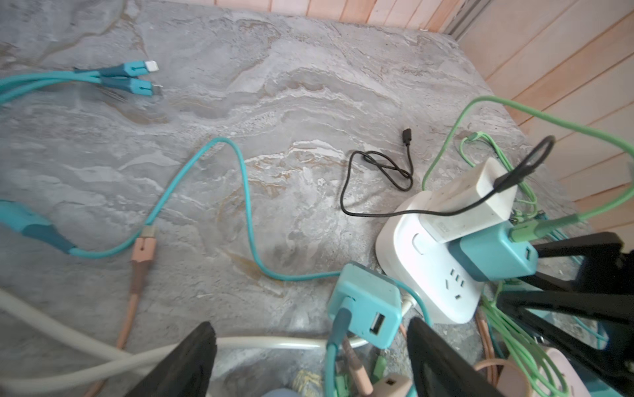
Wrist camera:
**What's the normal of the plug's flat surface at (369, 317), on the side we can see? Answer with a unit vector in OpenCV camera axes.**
x=-0.21, y=0.03, z=-0.98

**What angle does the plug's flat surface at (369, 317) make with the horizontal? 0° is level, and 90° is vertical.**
44 deg

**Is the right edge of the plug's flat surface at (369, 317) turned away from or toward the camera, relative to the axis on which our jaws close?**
toward

